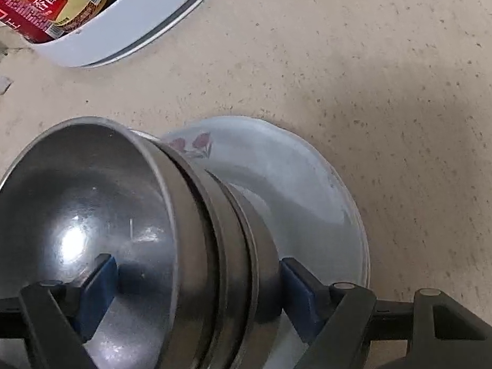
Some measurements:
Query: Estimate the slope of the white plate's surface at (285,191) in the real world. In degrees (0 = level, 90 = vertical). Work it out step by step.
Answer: Normal (right, down, forward): x=-0.51, y=-0.28, z=-0.82
Up: x=-0.44, y=-0.35, z=-0.83
Result: 6 degrees.
